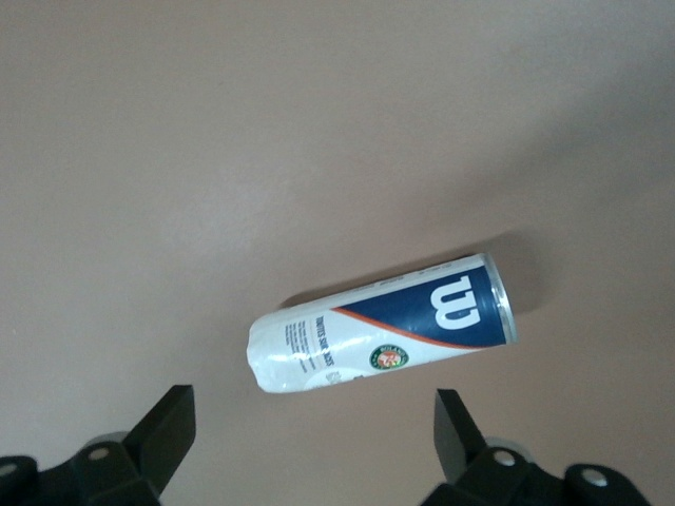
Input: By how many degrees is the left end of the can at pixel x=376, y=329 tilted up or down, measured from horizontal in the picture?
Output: 14° down.
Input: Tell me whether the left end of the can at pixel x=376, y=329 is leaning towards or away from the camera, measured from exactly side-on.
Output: Away from the camera.
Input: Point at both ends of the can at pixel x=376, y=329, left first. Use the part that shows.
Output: x=248, y=360 and x=507, y=298
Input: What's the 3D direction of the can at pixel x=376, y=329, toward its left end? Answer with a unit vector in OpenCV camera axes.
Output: (-0.93, 0.27, 0.24)
